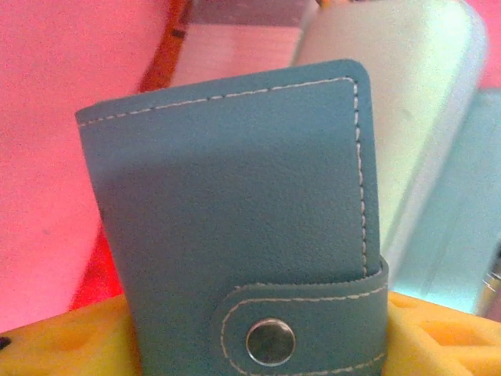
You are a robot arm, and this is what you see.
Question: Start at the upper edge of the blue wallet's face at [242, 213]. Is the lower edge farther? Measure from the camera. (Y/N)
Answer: Y

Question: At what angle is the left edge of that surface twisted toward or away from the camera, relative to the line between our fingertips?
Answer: 2° away.

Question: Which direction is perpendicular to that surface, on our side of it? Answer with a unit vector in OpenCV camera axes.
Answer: x=-0.05, y=0.14, z=-0.99

